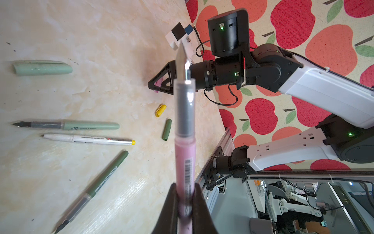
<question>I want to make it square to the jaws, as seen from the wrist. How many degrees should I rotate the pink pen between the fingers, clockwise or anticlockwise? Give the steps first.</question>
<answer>Ends: upper (182, 43); lower (187, 233)
Axis, lower to upper (right, down, forward): [-0.02, -0.94, -0.33]
Fingers: [-0.03, -0.46, 0.88]
Result: Turn it clockwise by 2°.</answer>
